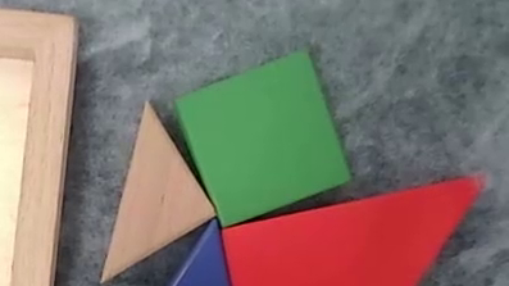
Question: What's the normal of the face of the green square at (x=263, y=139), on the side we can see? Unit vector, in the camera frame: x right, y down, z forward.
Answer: [0.18, -0.17, -0.97]

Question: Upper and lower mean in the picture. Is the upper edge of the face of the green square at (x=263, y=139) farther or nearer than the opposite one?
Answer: Farther.

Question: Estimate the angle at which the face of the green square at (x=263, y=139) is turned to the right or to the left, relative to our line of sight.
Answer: Right by 11°.

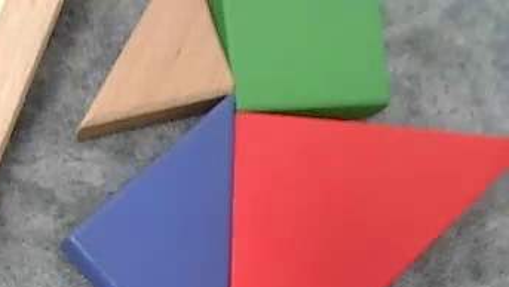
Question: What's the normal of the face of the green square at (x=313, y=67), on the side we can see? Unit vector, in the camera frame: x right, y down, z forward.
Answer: [0.36, -0.32, -0.87]

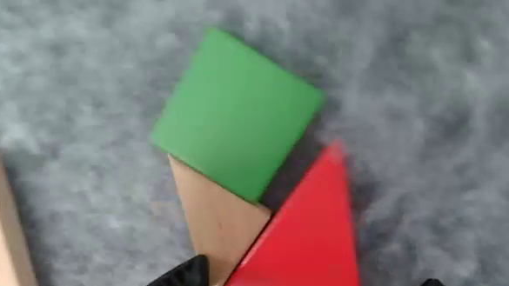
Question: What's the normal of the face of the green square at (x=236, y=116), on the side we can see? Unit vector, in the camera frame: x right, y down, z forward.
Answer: [-0.06, 0.05, -1.00]

